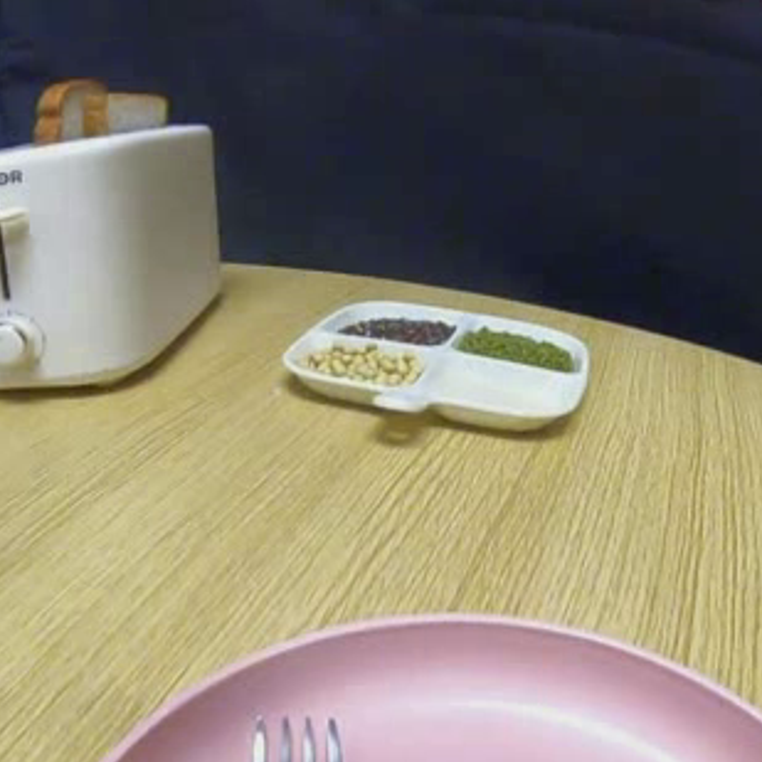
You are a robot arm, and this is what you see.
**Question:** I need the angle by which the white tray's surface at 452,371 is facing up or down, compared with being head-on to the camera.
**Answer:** up by 68 degrees

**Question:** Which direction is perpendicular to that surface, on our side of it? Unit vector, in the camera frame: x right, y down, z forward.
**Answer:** x=0.07, y=-0.92, z=-0.40

